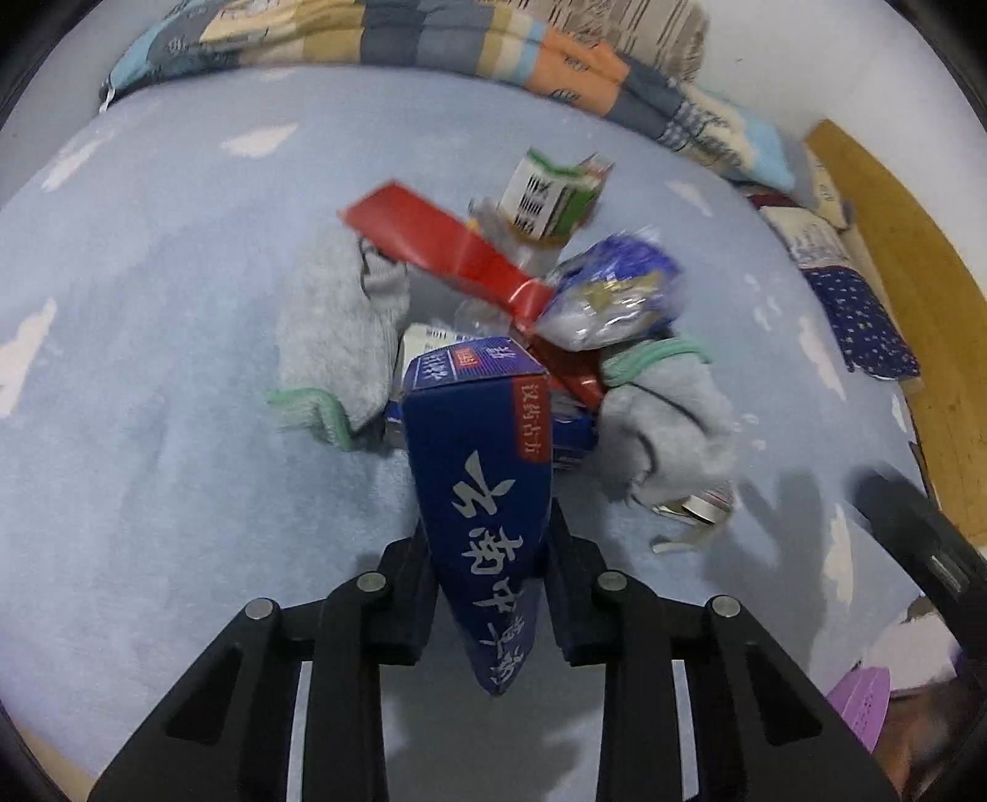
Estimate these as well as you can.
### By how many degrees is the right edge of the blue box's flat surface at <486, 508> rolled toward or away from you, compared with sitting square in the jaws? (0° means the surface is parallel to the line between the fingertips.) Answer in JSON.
{"direction": "away", "degrees": 5}

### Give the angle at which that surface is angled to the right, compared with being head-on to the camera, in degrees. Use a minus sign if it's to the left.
6

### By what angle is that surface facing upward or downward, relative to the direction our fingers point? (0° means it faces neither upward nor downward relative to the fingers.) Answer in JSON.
{"direction": "down", "degrees": 4}

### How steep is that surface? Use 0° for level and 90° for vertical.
47 degrees.

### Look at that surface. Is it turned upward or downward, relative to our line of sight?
Down.

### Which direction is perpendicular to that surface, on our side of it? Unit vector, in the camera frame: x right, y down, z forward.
x=0.11, y=0.30, z=-0.95

